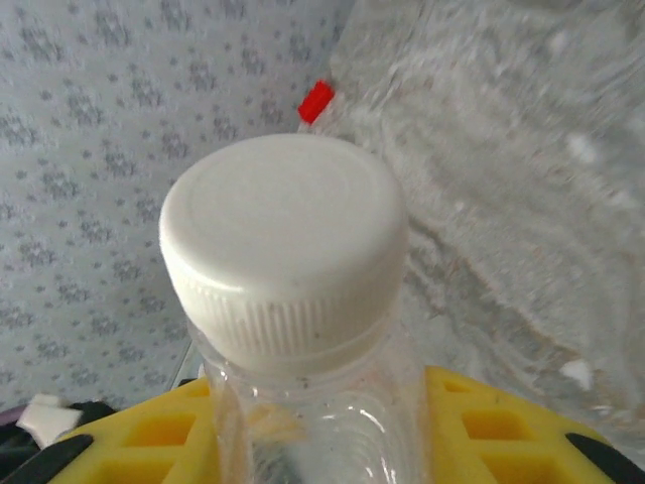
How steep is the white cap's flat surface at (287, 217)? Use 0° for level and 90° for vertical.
50 deg
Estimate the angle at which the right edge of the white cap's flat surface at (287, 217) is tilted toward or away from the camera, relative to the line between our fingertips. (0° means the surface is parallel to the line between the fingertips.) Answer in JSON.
{"direction": "toward", "degrees": 1}
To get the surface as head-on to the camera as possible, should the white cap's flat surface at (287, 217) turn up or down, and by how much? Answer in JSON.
{"turn": "down", "degrees": 47}
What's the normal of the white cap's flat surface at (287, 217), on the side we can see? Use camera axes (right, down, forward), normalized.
x=-0.03, y=-0.68, z=-0.73
